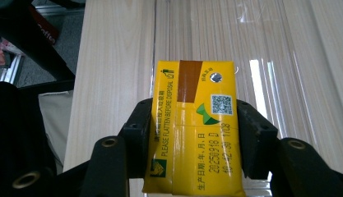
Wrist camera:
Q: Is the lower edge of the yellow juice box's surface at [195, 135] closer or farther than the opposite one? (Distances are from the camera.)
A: closer
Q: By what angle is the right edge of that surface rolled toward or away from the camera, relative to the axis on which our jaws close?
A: 1° away from the camera
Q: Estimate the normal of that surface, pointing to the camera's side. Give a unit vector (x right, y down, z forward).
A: (0.00, -0.35, -0.94)
